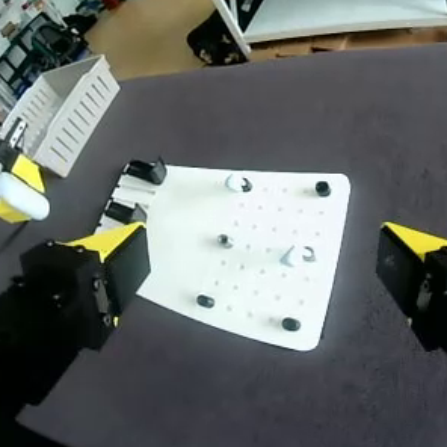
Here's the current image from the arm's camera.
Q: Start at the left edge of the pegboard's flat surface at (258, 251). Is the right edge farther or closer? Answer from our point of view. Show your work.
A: Normal (right, down, forward): (-0.47, -0.38, -0.80)
Result: Closer.
